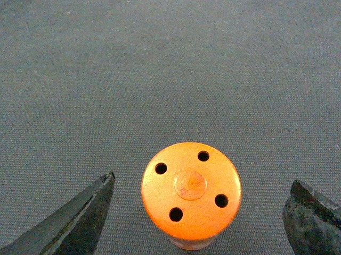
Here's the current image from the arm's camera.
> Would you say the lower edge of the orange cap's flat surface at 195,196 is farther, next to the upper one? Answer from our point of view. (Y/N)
N
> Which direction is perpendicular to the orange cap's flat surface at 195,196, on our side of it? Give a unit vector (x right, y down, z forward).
(-0.05, -0.58, -0.82)
